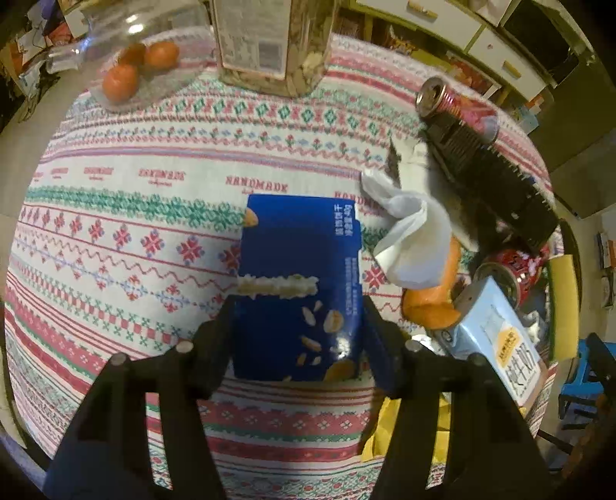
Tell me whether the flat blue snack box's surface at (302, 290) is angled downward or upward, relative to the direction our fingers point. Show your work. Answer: Normal (right, down, forward): [0.06, -0.27, -0.96]
Fingers: [-0.05, -0.30, 0.95]
Result: upward
